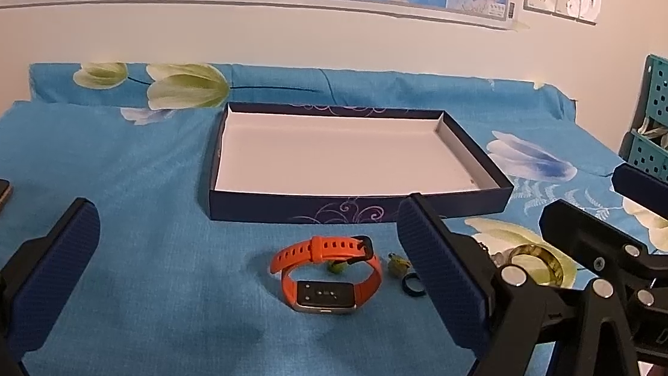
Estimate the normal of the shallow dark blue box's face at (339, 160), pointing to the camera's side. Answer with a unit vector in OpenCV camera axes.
[0.16, -0.79, -0.59]
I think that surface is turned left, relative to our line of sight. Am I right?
No
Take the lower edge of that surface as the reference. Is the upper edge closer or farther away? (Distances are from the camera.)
Farther away
